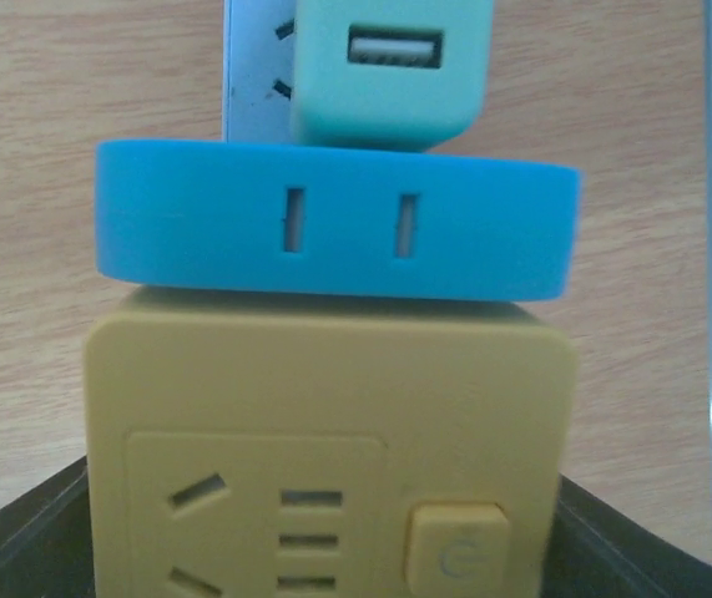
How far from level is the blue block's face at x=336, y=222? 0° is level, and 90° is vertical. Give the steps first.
Normal (right, down, forward): [0.13, 0.16, -0.98]
Up: [0.14, 0.20, -0.97]
Result: 3°
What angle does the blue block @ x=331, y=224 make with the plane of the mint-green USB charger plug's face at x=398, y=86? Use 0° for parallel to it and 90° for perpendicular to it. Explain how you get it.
Ends: left x=96, y=211; right x=574, y=239
Axis, right to left (right, down, forward): [-0.99, -0.05, -0.14]
Other normal: [0.17, 0.19, -0.97]
Result: 2°
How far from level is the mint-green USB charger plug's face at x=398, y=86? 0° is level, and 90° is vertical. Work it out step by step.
Normal (right, down, forward): [0.17, 0.19, -0.97]
Up: [0.14, 0.20, -0.97]
Result: 2°
